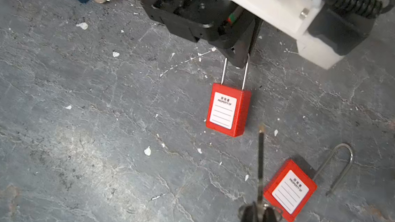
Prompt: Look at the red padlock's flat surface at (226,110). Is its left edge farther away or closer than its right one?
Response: Farther away.

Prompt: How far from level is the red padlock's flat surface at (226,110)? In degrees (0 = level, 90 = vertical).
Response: 13 degrees.

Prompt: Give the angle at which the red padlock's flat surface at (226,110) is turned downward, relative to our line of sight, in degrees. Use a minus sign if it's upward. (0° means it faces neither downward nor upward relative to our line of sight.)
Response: 0

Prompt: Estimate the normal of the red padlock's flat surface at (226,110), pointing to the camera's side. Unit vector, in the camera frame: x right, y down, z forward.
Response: (-0.35, 0.00, -0.94)

